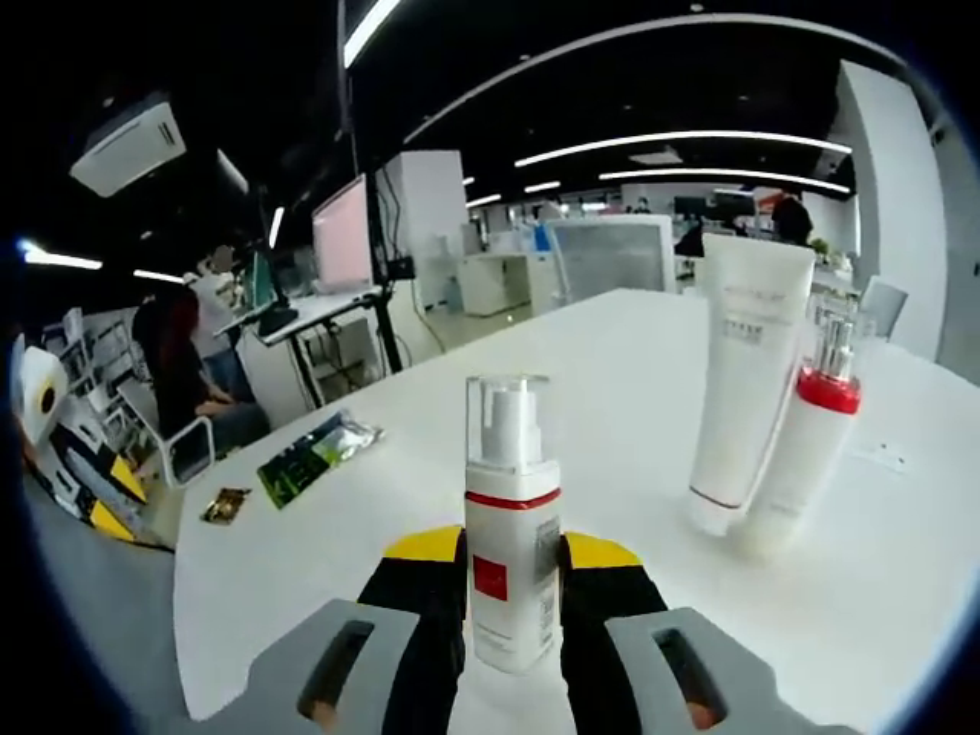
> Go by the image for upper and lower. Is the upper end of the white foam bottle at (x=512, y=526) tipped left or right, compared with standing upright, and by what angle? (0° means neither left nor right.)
10 deg right.
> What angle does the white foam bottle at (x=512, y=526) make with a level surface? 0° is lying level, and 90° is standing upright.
60 deg.
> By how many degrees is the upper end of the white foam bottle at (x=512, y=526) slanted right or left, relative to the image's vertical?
2 deg left.
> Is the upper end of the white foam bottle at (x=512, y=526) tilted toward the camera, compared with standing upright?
No.
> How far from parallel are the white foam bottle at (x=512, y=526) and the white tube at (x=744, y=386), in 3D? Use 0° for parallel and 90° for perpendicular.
25 deg.
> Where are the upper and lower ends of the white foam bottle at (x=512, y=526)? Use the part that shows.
(x=507, y=376) and (x=517, y=673)
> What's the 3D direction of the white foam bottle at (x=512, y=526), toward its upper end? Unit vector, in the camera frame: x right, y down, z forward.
[-0.03, -0.99, 0.11]
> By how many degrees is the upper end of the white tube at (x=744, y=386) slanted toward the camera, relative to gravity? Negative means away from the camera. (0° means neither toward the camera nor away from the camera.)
-4
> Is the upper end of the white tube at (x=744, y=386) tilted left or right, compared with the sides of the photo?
Right.
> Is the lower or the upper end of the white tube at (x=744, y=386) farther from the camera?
Lower.
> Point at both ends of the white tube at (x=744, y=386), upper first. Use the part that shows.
(x=750, y=236) and (x=705, y=531)
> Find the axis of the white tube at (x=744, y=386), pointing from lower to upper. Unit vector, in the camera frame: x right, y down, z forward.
[-0.13, -0.94, -0.31]
